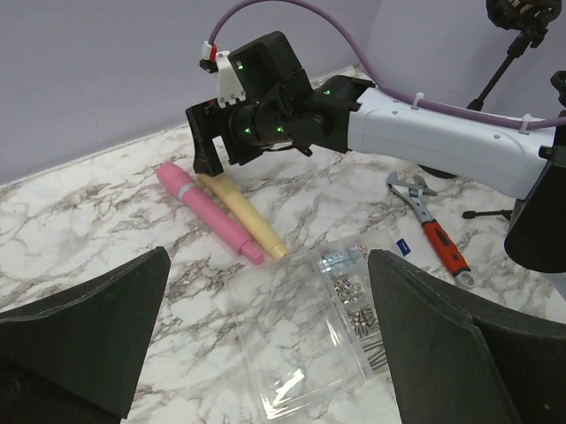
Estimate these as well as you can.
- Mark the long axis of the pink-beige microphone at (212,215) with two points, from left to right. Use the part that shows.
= (160,166) and (262,262)
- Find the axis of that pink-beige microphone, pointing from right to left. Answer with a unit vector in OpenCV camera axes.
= x=-0.73, y=-0.64, z=0.24
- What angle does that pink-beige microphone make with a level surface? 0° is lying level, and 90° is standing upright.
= 5 degrees
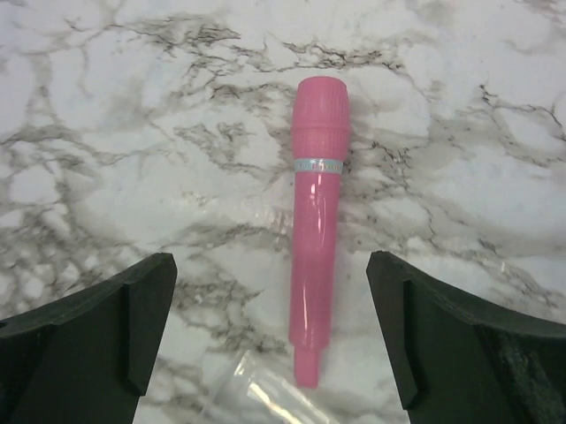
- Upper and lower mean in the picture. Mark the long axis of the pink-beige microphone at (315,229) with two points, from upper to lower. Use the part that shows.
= (321,77) and (307,386)
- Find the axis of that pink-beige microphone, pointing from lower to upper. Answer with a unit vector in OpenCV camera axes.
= x=0.04, y=-1.00, z=-0.04
